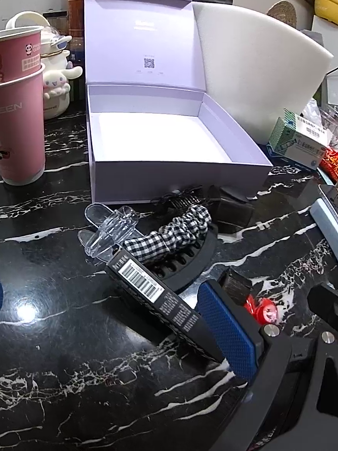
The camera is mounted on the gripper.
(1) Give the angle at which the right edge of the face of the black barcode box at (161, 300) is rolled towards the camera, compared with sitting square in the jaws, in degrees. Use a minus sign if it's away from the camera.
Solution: -2
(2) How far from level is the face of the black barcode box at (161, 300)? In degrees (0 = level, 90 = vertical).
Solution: 17°
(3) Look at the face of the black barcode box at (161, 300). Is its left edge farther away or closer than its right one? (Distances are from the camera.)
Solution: Closer
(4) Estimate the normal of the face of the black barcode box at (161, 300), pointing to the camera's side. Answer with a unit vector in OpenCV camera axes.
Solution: [0.31, -0.34, -0.89]
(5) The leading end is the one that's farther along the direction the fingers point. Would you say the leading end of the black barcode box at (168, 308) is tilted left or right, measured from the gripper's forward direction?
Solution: Left
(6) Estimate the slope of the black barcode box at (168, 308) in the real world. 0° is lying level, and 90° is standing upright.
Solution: 14°
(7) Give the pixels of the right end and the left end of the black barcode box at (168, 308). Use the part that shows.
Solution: (222, 359) and (114, 255)
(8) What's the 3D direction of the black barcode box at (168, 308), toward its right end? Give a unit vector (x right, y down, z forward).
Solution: [0.73, 0.68, 0.01]
